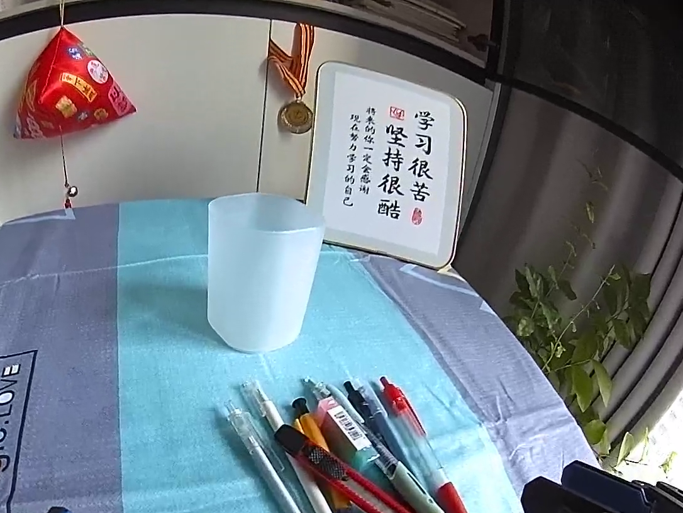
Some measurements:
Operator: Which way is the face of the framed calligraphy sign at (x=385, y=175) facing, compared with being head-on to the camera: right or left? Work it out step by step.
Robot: Normal (right, down, forward): [0.18, 0.03, -0.98]
Result: right
